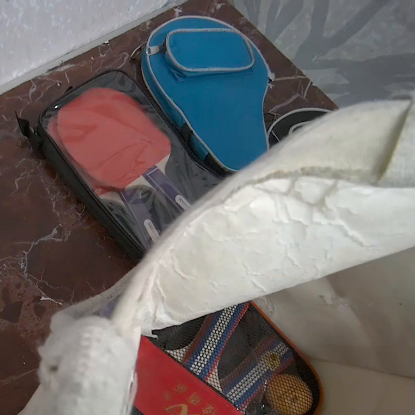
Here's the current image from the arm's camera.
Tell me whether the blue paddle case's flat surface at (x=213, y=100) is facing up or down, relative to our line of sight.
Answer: up
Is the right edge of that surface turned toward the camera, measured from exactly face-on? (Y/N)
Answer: N
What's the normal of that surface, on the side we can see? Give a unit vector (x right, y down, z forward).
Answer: [0.36, -0.44, -0.82]
